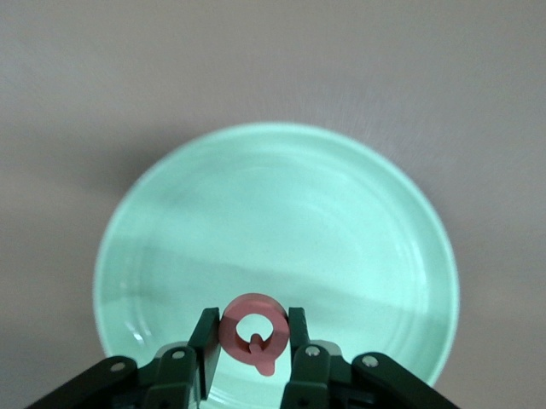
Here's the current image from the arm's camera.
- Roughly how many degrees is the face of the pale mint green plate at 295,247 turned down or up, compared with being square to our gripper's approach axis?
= 2° down
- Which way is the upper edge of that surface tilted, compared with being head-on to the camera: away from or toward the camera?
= toward
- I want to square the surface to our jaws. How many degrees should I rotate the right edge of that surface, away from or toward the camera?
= turn it 2° away from the camera
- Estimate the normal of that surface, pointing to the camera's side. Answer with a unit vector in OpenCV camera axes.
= [-0.04, 0.15, -0.99]
